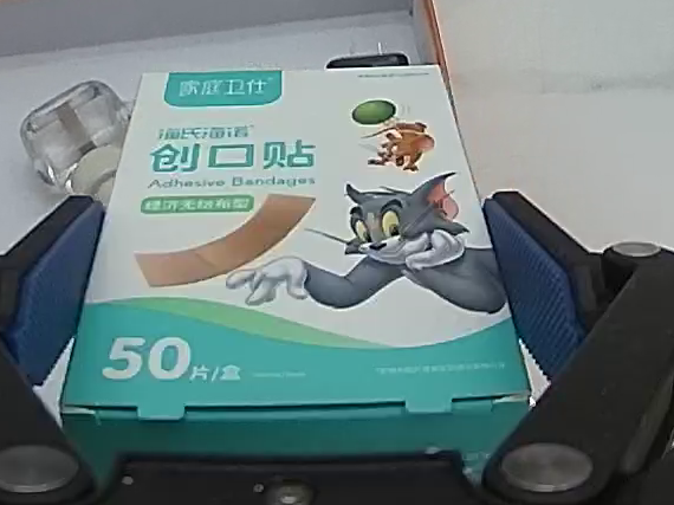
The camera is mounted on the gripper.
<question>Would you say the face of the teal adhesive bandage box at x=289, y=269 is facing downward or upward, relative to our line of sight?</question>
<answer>upward</answer>
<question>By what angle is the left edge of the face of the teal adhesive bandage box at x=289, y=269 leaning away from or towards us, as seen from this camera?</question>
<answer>2 degrees away from us</answer>
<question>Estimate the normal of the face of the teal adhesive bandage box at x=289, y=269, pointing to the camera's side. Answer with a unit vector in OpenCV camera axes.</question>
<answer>[0.01, -0.73, -0.69]</answer>
